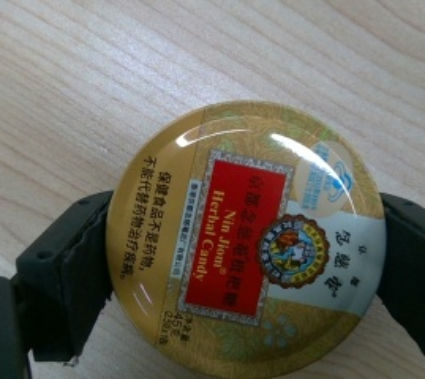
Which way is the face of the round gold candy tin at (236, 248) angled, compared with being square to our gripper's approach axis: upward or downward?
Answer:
Up
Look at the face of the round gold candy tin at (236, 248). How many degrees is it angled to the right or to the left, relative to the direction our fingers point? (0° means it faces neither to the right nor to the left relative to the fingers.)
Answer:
Left by 1 degree
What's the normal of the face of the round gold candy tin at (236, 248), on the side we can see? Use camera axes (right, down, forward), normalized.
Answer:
x=-0.01, y=0.06, z=-1.00
